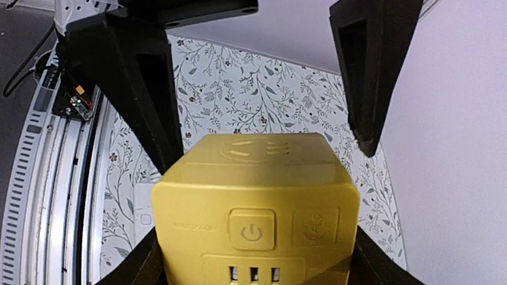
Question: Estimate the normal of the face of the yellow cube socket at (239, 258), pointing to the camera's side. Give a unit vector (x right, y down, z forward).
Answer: x=-0.08, y=0.21, z=-0.97

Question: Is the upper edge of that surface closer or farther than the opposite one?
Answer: Closer

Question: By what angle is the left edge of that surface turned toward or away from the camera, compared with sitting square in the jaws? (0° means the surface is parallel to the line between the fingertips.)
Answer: Away by 5°

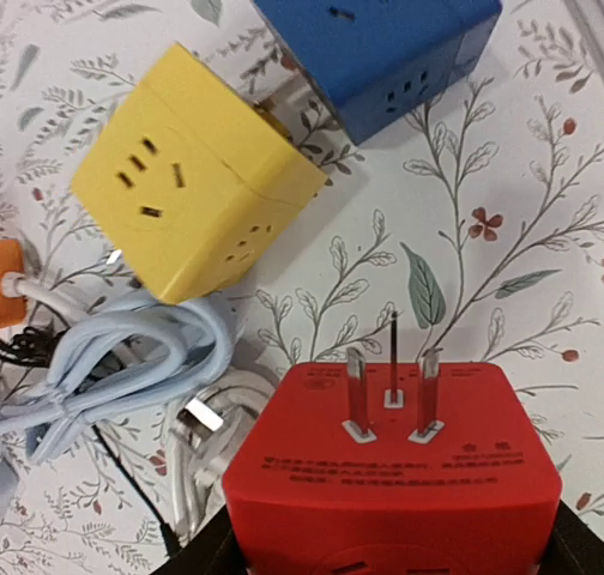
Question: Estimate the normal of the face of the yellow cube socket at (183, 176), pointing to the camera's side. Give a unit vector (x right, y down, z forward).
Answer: x=-0.22, y=0.12, z=-0.97

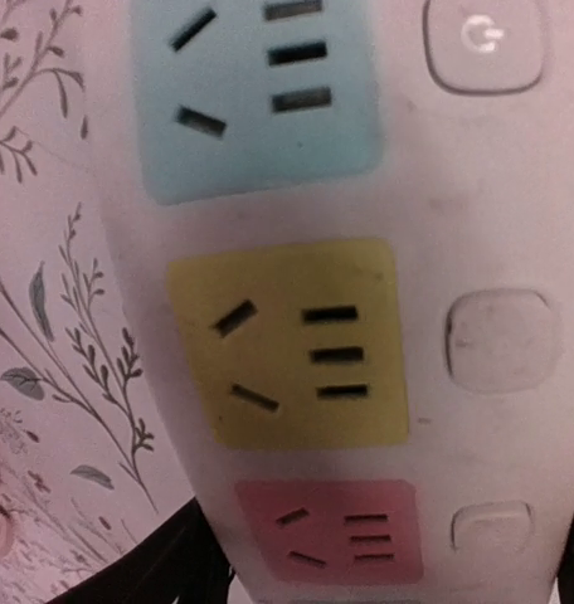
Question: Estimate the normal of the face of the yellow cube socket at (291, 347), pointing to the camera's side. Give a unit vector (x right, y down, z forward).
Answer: x=-0.25, y=0.34, z=-0.91

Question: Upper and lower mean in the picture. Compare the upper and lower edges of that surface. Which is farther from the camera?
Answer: Lower

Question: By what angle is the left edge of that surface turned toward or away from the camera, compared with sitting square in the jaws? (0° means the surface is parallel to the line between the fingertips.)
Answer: Away by 1°

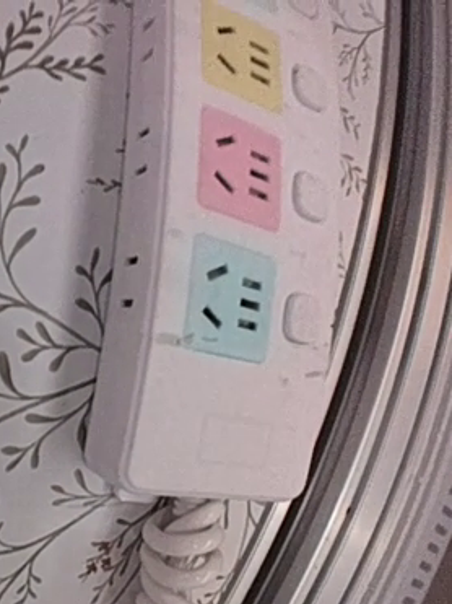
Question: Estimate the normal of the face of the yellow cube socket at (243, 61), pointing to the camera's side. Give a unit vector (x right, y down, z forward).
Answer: x=0.61, y=-0.03, z=-0.80

